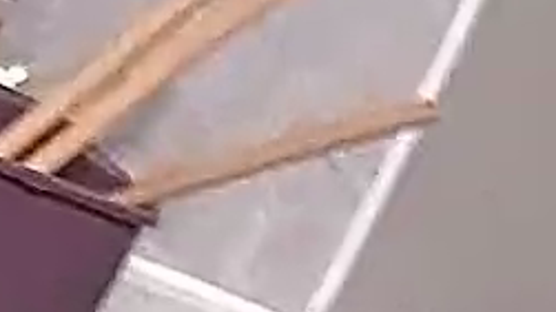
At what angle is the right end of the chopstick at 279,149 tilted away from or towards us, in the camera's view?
5 degrees towards.
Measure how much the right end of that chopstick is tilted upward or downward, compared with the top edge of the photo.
16 degrees up.
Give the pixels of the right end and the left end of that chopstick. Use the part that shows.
436,107 and 122,198
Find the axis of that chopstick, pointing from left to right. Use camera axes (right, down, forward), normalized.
(0.94, -0.33, -0.09)
